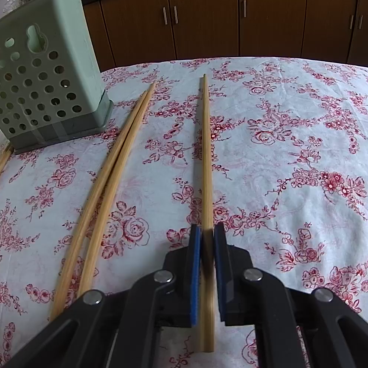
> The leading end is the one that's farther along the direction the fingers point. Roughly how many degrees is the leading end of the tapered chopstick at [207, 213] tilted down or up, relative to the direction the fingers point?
Up by 36 deg.
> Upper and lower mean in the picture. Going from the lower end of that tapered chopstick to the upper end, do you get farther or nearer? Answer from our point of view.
Farther.
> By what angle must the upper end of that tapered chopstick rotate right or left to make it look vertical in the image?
0 deg.
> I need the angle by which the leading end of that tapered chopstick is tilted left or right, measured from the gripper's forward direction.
0 deg.
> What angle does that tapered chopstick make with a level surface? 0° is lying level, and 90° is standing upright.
1 deg.
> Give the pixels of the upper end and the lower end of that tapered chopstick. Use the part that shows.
[206, 74] and [207, 351]
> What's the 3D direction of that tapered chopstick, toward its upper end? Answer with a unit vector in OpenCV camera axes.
(0.06, -0.80, 0.60)
